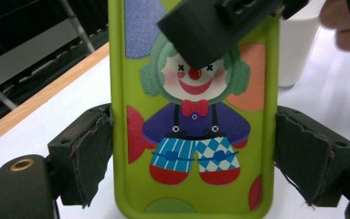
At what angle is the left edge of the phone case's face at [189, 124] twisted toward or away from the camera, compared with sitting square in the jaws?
away by 1 degree

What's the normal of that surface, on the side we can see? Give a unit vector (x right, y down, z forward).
x=-0.01, y=0.03, z=-1.00

